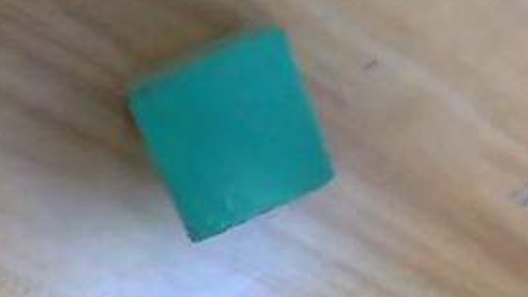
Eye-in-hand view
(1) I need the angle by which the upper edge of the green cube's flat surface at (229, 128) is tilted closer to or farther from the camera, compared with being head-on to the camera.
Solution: Closer to the camera by 8°
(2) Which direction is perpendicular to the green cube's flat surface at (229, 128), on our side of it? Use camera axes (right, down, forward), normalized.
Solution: [0.16, 0.16, -0.97]
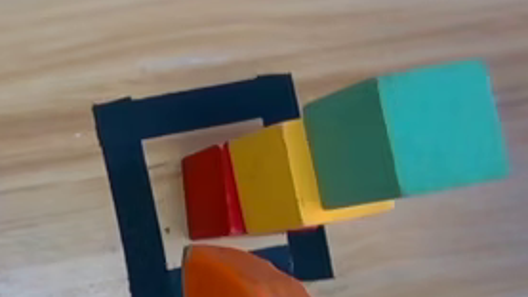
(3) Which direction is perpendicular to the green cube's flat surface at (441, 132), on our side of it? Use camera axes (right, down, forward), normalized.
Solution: [0.49, -0.16, -0.86]
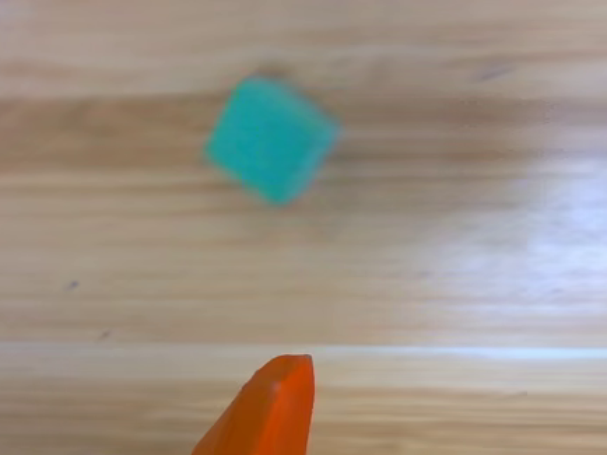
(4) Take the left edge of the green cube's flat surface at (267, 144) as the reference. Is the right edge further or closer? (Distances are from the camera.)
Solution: Closer
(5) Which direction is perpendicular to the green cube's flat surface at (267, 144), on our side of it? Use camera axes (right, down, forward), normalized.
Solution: [-0.31, 0.22, -0.93]
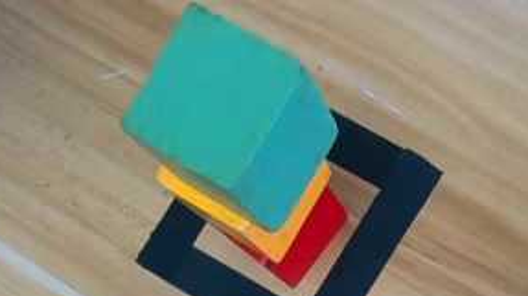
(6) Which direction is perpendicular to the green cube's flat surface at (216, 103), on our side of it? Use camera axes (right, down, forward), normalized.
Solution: [-0.32, -0.37, -0.87]
